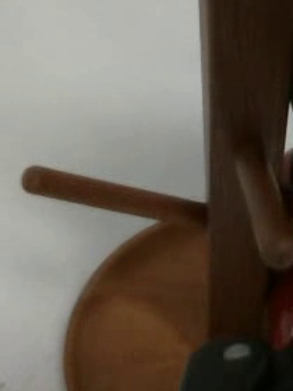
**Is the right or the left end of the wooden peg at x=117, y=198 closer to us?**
Left

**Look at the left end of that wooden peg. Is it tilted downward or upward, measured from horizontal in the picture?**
Up

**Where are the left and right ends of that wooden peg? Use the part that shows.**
x=21, y=177 and x=206, y=217

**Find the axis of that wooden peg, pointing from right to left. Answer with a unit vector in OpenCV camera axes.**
[-0.90, -0.22, -0.37]

